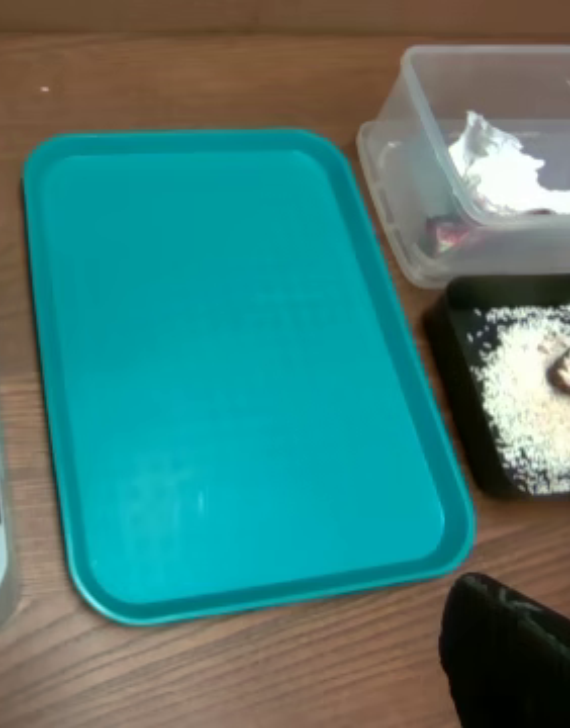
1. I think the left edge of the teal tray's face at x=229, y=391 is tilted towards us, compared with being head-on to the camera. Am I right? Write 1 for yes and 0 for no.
1
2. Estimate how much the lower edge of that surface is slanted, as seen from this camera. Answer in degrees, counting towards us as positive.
23
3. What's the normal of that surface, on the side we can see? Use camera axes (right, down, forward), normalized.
[0.34, -0.41, -0.85]
